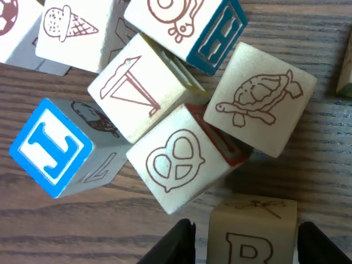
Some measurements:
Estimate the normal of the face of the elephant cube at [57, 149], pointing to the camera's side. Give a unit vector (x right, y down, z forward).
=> [-0.45, 0.01, -0.89]
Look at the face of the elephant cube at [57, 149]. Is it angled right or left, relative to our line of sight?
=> left
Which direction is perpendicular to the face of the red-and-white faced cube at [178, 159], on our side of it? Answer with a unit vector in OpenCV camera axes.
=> [-0.45, 0.02, -0.89]
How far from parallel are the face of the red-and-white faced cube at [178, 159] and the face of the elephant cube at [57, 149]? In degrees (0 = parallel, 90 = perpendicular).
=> 0°
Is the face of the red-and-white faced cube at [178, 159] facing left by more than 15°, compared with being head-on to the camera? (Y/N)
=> Y
